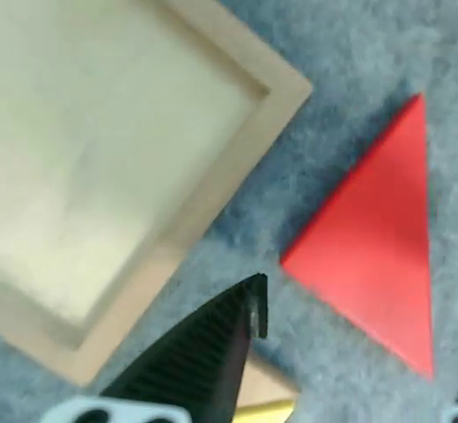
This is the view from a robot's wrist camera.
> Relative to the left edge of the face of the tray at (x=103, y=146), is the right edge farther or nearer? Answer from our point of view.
Nearer.
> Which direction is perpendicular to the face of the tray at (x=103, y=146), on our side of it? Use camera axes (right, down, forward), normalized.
(-0.10, 0.18, -0.98)
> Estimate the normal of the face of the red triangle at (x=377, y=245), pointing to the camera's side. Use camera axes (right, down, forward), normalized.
(-0.08, 0.18, -0.98)
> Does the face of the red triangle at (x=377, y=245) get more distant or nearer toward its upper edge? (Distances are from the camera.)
Nearer.
